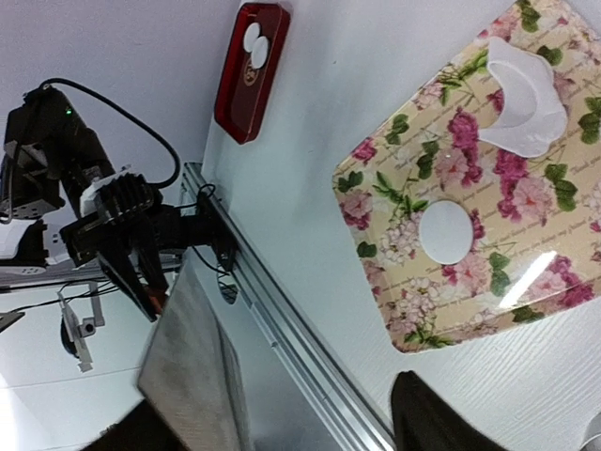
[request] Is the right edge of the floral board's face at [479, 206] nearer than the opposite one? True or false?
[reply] True.
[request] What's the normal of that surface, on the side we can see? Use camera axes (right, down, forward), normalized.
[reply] (-0.80, 0.08, -0.59)
